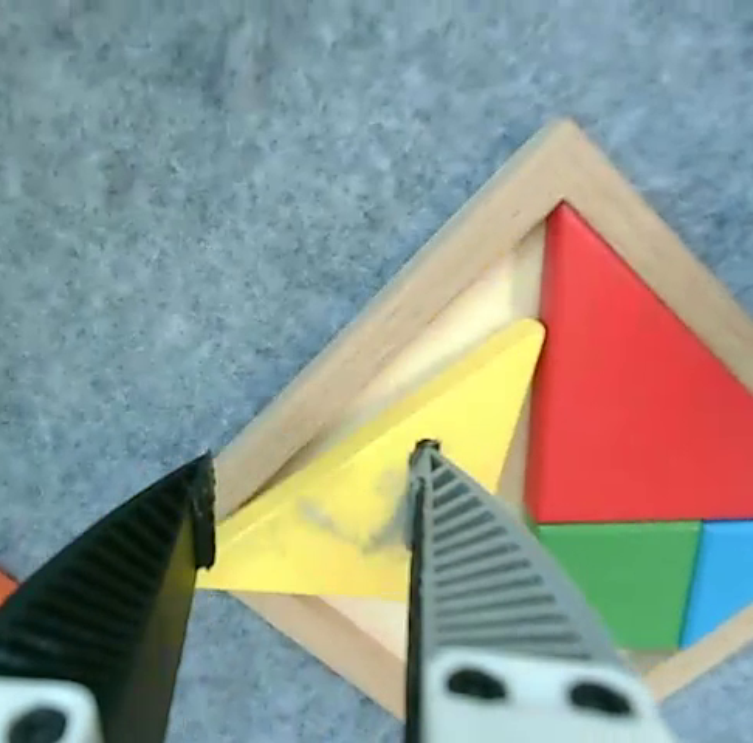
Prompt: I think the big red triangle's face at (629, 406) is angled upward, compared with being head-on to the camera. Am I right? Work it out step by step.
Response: Normal (right, down, forward): [0.09, 0.36, -0.93]
Result: No

